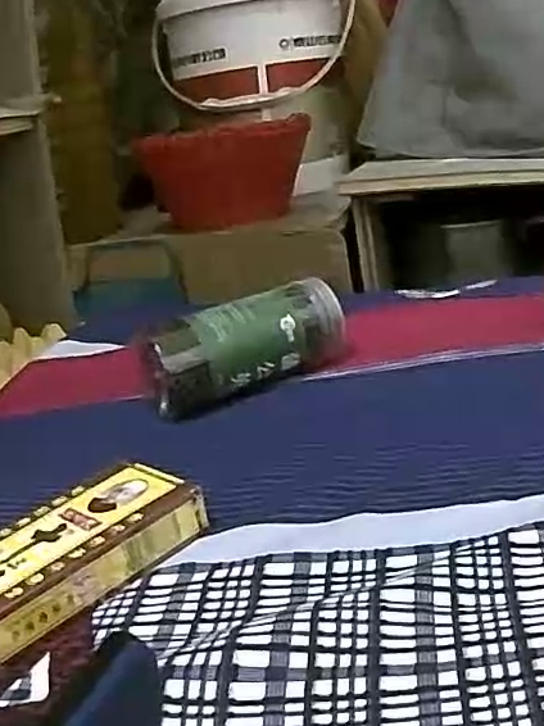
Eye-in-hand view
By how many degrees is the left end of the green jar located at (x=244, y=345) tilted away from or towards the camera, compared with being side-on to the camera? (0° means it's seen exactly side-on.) 25° towards.
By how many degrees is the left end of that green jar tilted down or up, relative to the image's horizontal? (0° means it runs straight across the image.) 23° down.
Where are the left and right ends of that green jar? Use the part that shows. (x=148, y=388) and (x=341, y=305)
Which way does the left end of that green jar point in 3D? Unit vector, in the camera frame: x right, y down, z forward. (-0.82, 0.36, -0.44)
